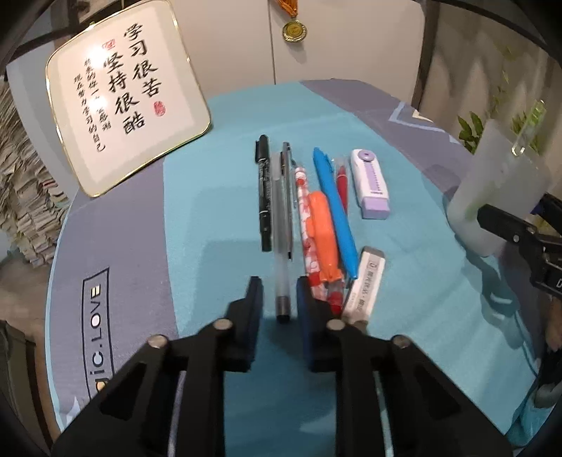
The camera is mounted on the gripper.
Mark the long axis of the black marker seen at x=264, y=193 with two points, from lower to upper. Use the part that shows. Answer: x=267, y=251 and x=262, y=134
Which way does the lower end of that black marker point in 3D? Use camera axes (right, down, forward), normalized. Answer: [0.08, 0.82, -0.56]
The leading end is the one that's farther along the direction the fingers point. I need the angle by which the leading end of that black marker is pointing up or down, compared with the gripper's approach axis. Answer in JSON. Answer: {"direction": "up", "degrees": 41}
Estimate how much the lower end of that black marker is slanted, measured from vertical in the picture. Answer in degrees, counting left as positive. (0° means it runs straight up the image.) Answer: -3
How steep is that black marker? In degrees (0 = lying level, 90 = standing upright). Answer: 2 deg.
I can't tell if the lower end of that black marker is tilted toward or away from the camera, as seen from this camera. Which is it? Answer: Toward.
